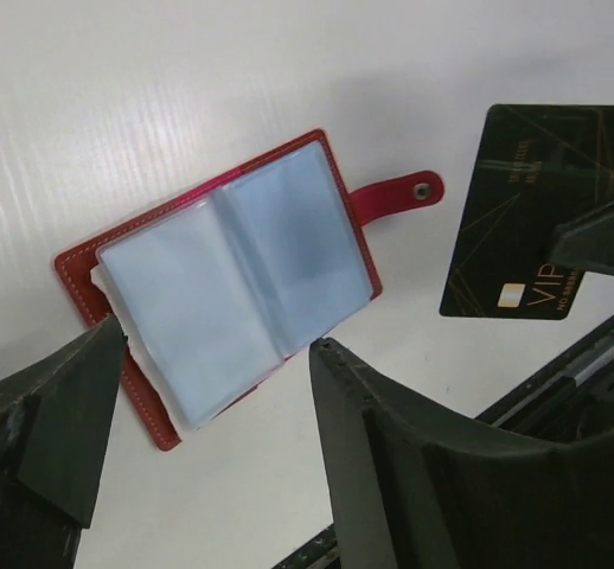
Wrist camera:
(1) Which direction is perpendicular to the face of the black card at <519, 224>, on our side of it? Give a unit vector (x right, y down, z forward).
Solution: (0.06, 0.46, -0.89)
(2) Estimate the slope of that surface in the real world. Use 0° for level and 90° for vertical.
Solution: 41 degrees
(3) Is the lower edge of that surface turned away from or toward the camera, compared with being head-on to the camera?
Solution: away
